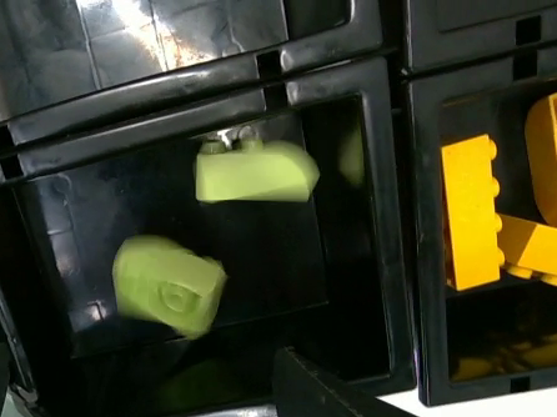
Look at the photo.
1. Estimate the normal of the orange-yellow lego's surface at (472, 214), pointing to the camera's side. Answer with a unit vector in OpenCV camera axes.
x=0.19, y=0.09, z=-0.98
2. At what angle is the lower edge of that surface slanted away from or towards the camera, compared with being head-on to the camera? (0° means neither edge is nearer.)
away by 8°
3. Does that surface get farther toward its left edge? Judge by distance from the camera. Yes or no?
no
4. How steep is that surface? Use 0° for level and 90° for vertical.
4°
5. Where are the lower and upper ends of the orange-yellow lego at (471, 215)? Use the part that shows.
(479, 289) and (464, 139)
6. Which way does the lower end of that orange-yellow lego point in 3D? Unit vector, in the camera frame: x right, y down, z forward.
x=0.21, y=0.97, z=0.13
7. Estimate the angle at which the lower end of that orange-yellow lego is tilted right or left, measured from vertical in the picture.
right by 6°
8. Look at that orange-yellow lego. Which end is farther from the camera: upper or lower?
lower
